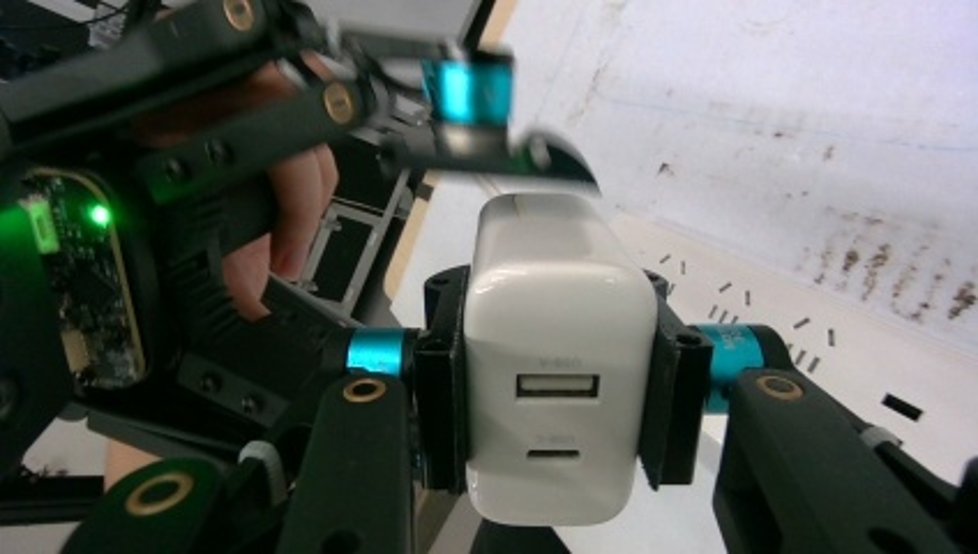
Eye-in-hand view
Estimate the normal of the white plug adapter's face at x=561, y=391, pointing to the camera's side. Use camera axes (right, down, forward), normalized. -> (0.00, 0.34, -0.94)
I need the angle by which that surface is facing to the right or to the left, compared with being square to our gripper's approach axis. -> Left by 1°.
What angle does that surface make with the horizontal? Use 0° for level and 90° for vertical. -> 62°.
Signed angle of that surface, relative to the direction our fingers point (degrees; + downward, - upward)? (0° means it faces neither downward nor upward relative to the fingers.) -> 2
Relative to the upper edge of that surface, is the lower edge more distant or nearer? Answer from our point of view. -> More distant.
